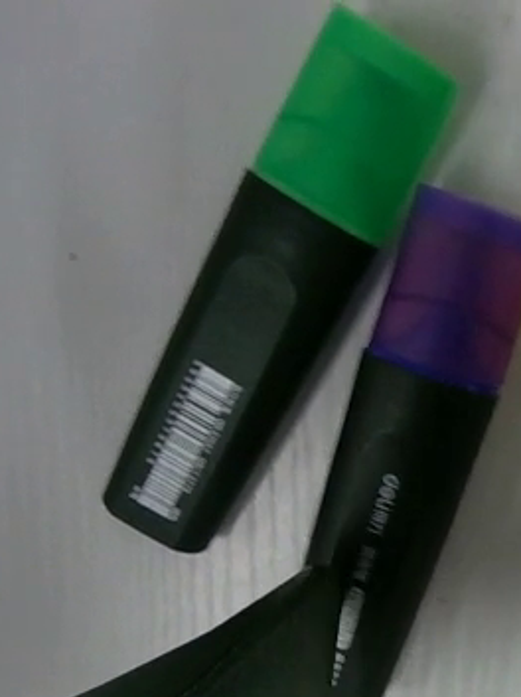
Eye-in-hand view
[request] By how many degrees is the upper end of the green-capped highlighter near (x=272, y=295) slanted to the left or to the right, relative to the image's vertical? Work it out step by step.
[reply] Ends: upper (x=402, y=43); lower (x=150, y=538)
Result: 27° right
